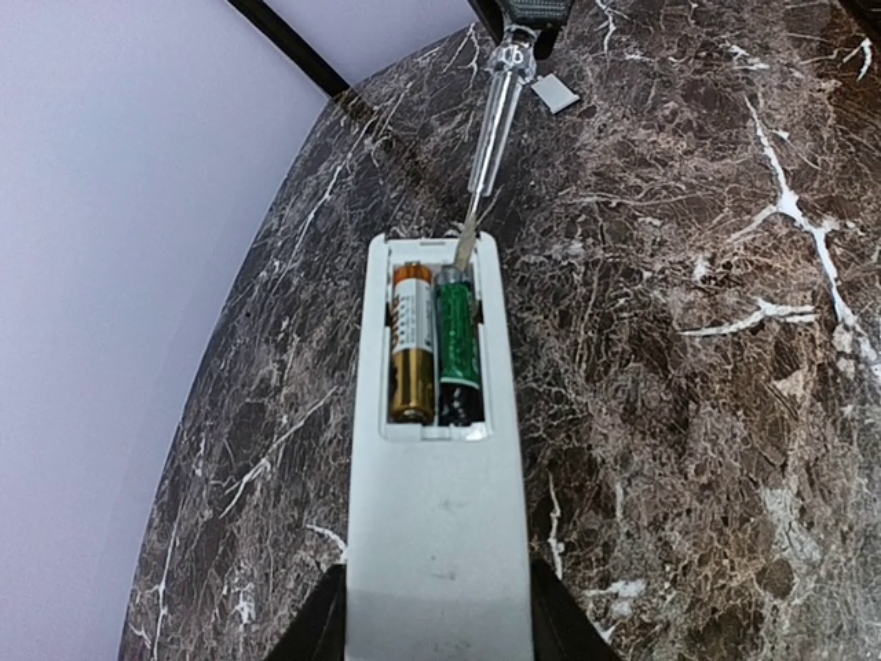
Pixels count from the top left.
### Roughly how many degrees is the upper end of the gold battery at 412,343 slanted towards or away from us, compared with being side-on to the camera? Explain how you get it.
Ends: upper 412,263; lower 412,423
Axis, lower to upper (right, down, forward): (-0.03, -0.83, 0.56)
Result: 34 degrees away

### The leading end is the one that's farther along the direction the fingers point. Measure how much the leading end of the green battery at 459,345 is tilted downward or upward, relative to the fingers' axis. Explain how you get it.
Ends: upper 455,266; lower 462,425
Axis, lower to upper (right, down, forward): (-0.01, -0.82, 0.57)
Fingers: (-0.02, -0.40, 0.92)
Result: 32 degrees up

